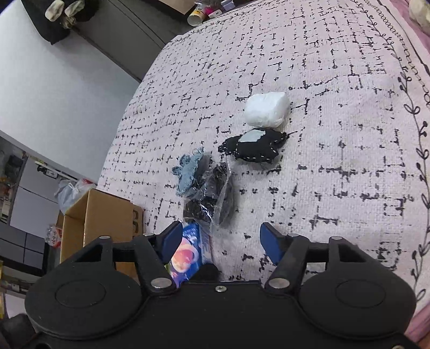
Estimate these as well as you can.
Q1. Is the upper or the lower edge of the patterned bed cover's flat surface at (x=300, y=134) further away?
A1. The upper edge.

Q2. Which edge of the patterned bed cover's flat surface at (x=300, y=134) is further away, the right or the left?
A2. The left edge.

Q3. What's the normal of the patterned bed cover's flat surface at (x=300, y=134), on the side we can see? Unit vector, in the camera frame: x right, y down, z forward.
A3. [-0.59, -0.37, -0.72]

